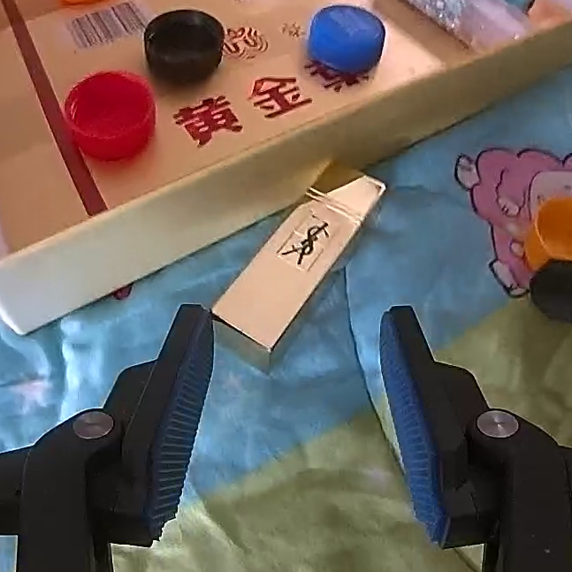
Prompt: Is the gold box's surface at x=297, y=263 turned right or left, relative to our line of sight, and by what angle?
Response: Right by 5°

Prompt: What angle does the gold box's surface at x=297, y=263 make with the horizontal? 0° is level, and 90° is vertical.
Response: 4°

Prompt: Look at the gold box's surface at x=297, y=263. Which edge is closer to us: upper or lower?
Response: The lower edge

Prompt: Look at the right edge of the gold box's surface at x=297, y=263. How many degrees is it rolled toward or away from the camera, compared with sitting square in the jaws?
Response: Away from the camera by 4°

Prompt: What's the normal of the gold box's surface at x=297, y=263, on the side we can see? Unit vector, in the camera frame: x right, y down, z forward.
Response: x=0.06, y=-0.43, z=-0.90

